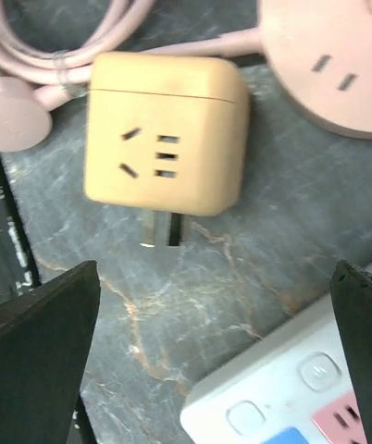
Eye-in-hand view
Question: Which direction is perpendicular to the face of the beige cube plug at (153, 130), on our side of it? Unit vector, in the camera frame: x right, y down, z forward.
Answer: x=-0.26, y=0.15, z=-0.95

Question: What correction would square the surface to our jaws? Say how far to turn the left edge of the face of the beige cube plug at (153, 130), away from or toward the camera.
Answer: Turn it toward the camera by 11°.

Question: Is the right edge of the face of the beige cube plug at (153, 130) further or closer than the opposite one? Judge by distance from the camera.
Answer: Closer.

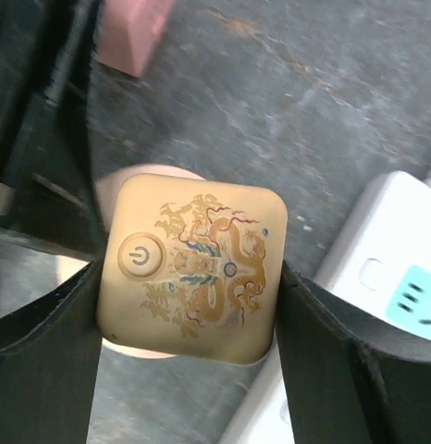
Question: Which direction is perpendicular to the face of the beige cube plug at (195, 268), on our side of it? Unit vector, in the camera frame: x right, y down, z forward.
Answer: x=0.06, y=-0.04, z=-1.00

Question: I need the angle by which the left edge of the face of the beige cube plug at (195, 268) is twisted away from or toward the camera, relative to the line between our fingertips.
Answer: 0°.

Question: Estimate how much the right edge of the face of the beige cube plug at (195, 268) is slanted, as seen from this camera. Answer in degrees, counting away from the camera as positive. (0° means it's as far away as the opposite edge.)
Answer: 1

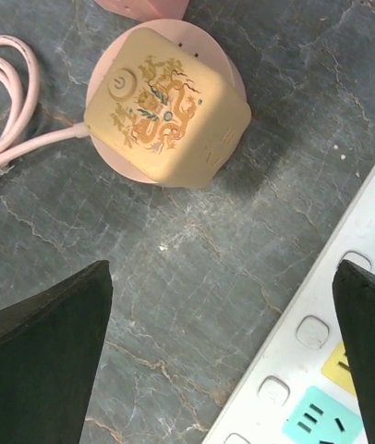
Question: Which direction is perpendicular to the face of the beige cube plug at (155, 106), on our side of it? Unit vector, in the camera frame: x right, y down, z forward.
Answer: x=-0.36, y=0.01, z=-0.93

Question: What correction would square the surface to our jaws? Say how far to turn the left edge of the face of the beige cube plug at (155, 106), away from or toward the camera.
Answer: Turn it toward the camera by 16°.

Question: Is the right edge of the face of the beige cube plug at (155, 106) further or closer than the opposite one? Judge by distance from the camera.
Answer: Closer.

